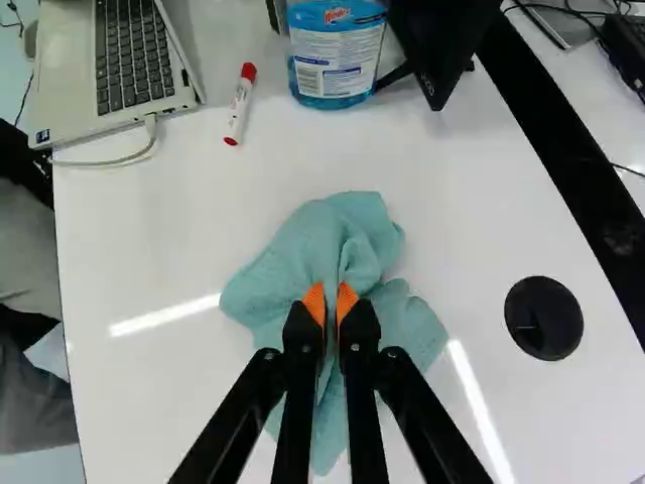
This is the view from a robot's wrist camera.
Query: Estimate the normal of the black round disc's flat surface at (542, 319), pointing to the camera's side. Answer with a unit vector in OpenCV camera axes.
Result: [-0.04, -0.28, -0.96]
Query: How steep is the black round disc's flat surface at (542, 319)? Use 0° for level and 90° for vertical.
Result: 1°
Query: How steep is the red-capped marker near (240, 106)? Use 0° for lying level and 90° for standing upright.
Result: 2°
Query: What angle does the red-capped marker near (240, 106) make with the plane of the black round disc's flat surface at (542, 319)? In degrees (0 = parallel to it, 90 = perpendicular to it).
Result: 1°
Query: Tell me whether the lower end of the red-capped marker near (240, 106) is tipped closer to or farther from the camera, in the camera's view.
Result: Closer to the camera
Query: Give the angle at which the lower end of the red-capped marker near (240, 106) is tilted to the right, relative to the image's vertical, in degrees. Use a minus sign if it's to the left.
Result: -13
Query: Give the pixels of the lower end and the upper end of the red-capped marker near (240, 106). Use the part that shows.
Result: (231, 145) and (250, 62)
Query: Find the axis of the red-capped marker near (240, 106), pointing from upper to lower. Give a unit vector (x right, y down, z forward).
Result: [-0.12, 0.96, -0.25]
